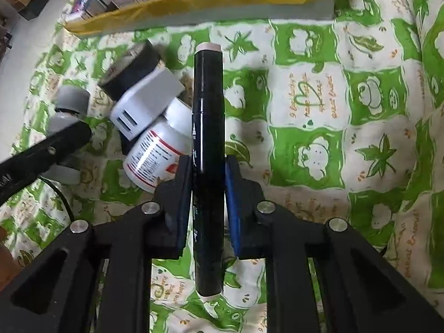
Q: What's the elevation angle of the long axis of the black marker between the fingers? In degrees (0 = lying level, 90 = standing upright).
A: 7°
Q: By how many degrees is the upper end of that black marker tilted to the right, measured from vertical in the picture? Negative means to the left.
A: 0
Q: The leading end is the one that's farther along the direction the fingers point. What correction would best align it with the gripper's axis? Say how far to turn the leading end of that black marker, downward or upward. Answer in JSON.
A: {"turn": "down", "degrees": 61}
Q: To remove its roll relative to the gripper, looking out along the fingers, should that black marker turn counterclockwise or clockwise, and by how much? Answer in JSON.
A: {"turn": "none", "degrees": 0}
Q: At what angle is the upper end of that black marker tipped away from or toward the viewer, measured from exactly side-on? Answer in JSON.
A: {"direction": "toward", "degrees": 4}
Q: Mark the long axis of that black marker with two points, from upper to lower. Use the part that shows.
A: (208, 43) and (209, 297)
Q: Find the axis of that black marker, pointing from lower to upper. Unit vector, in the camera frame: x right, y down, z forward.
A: (-0.01, -1.00, -0.04)
